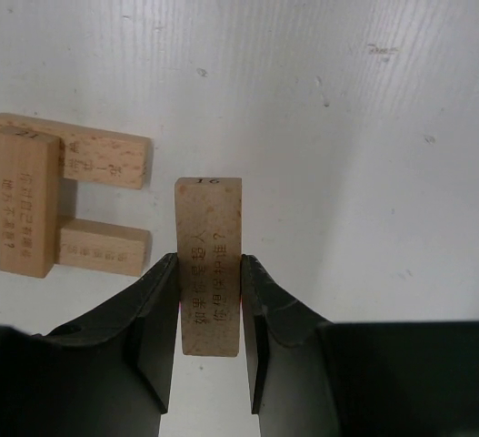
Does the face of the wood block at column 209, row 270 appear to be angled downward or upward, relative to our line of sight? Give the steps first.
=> Normal (right, down, forward): x=0.03, y=0.36, z=-0.93
Result: Down
